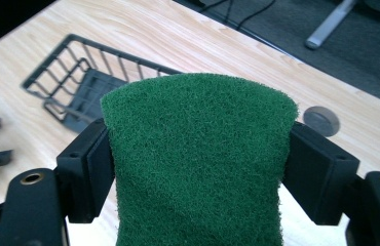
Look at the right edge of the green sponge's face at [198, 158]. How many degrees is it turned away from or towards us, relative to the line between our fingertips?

0 degrees

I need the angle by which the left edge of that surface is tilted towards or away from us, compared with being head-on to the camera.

towards us by 6 degrees

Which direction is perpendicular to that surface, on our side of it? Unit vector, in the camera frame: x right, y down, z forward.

(0.06, -0.07, -1.00)

